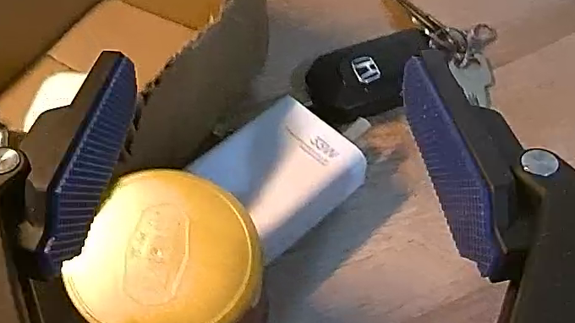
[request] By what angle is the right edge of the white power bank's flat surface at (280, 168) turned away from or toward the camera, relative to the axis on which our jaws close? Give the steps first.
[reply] Normal (right, down, forward): x=-0.03, y=-0.49, z=-0.87
Line between the fingertips: x=1.00, y=-0.01, z=0.04
Result: Toward the camera by 4 degrees
